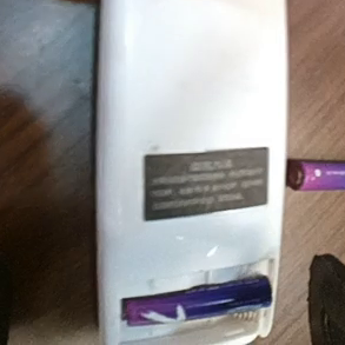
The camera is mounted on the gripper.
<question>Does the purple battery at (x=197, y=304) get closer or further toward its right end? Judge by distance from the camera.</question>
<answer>Further</answer>
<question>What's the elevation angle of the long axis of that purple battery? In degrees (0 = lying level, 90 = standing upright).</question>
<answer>8 degrees</answer>
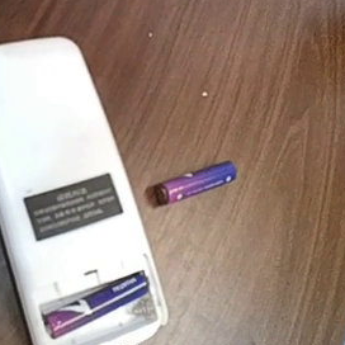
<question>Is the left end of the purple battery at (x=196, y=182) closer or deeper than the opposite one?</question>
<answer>Closer</answer>
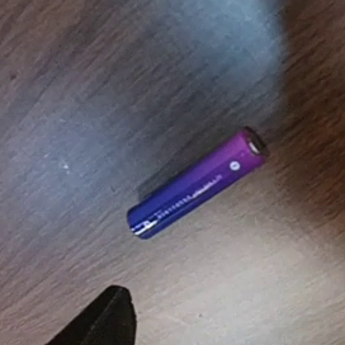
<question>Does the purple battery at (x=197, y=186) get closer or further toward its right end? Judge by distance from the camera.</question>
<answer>Closer</answer>
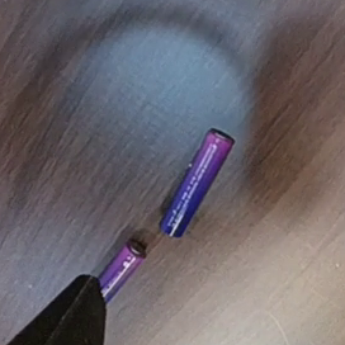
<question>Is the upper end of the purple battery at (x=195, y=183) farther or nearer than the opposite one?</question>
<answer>Nearer</answer>
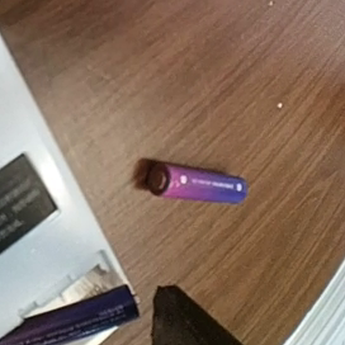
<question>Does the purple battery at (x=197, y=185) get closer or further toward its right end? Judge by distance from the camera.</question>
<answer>Further</answer>
